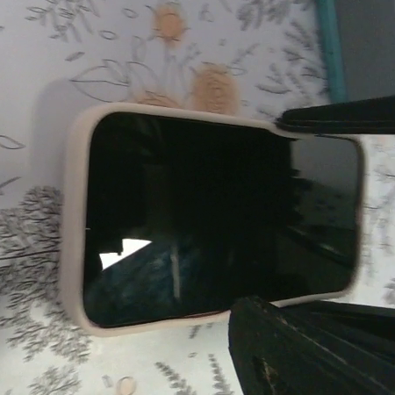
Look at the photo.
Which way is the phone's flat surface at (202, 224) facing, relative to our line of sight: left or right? Right.
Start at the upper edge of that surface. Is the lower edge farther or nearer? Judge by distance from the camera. Farther.
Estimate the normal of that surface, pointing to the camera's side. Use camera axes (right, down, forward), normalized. [0.71, 0.08, -0.70]
